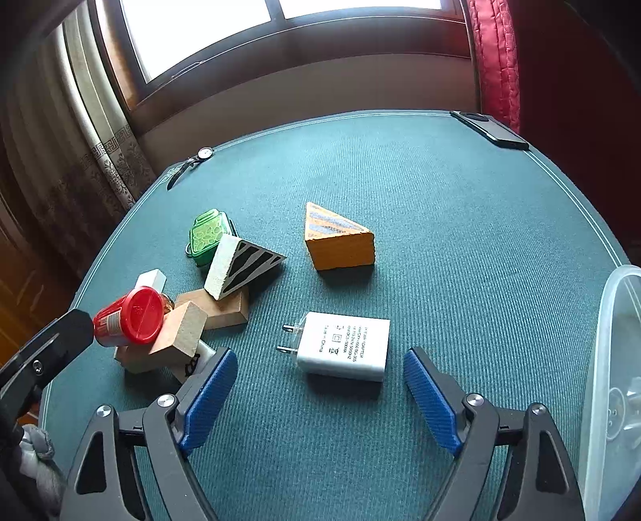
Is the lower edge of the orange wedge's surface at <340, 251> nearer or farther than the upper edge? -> Farther.
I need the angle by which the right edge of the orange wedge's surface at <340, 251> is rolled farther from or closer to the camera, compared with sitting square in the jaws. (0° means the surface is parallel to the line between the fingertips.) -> Closer by 1 deg.
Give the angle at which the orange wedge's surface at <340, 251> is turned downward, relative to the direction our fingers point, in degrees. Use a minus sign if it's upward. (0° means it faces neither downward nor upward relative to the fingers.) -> 38
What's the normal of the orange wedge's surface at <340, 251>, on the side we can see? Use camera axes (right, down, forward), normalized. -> (-0.03, 0.74, -0.67)
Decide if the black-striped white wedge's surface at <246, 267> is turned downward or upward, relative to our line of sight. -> Down.
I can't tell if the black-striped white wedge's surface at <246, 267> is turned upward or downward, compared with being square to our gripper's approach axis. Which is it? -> Down.
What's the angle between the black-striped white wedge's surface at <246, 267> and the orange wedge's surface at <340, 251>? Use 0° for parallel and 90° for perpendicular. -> 51 deg.
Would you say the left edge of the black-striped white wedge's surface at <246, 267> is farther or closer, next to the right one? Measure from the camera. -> Closer.
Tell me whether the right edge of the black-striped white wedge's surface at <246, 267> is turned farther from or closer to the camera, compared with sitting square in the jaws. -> Farther.
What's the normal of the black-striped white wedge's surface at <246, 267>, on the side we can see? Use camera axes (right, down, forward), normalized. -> (0.68, 0.24, -0.69)
